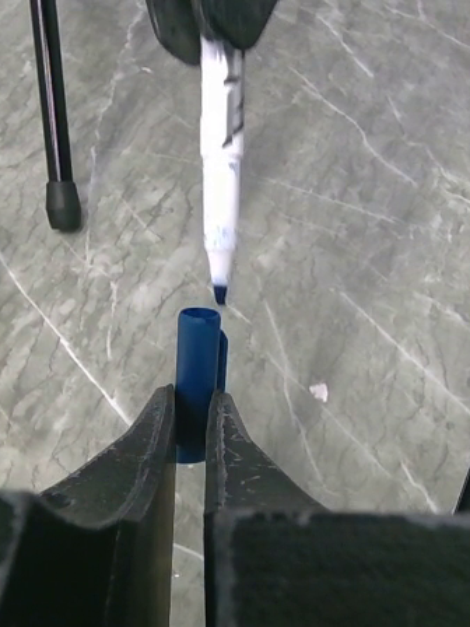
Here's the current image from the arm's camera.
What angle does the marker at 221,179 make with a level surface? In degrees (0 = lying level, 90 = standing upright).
45°
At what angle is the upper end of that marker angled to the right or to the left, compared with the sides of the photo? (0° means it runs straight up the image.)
Right by 1°
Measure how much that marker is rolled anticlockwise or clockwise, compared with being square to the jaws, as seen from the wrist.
0°
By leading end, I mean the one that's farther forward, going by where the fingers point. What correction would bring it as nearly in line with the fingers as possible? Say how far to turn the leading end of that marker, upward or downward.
Turn it down by 55°
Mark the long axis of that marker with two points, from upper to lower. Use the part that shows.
223,38 and 219,304
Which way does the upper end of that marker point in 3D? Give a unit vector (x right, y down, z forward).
[0.02, -0.98, -0.22]
